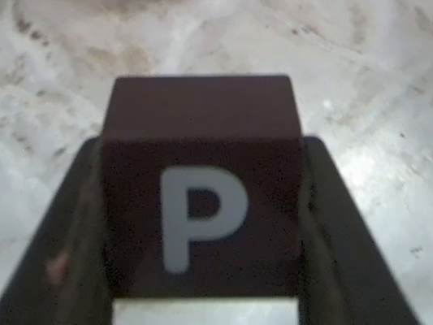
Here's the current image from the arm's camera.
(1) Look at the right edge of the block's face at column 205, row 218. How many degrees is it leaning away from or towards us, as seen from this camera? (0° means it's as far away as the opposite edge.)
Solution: 0°
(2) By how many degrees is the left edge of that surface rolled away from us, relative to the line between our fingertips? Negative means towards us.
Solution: -1
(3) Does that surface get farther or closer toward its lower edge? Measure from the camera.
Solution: Farther
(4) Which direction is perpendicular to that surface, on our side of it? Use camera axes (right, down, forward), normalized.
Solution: x=0.02, y=0.63, z=-0.78
